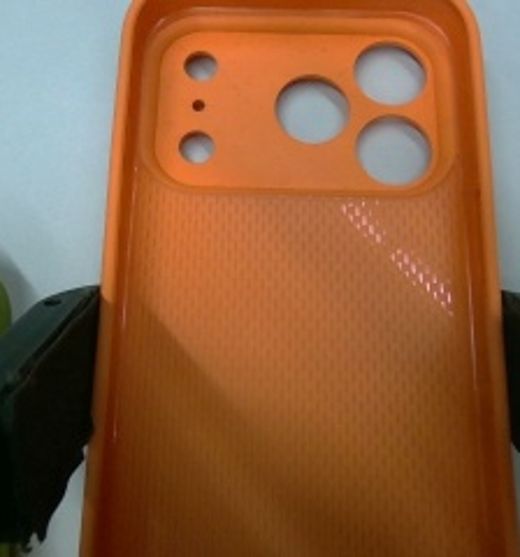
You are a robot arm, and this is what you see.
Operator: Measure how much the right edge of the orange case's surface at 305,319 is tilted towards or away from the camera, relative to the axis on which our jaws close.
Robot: 2 deg towards the camera
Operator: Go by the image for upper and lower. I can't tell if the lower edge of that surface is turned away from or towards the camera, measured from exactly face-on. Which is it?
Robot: towards the camera
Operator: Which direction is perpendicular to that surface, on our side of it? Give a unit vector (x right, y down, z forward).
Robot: (0.00, -0.22, -0.98)
